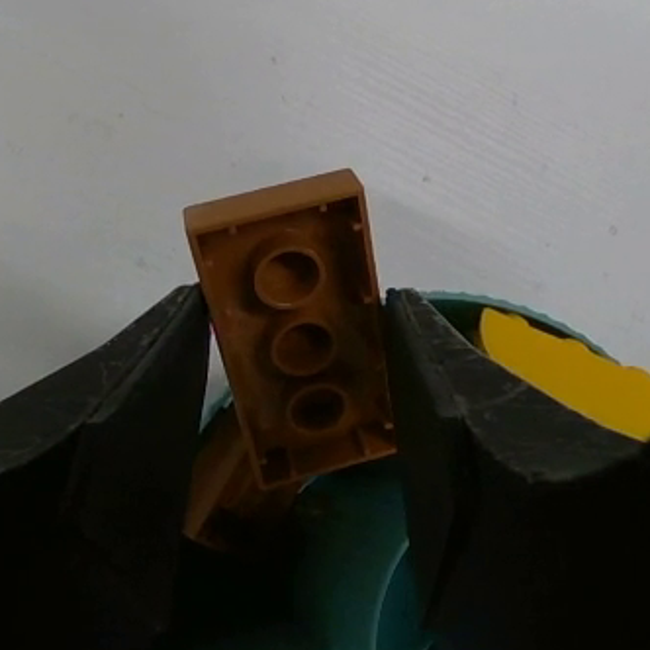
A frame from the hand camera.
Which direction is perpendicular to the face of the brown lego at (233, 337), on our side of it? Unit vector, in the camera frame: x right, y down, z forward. x=0.13, y=0.45, z=-0.88
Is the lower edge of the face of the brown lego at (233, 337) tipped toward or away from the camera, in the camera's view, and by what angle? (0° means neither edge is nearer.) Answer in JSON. {"direction": "away", "degrees": 28}
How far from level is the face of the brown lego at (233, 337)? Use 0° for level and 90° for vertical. 36°
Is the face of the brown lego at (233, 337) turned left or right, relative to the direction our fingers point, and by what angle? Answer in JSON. {"direction": "right", "degrees": 8}
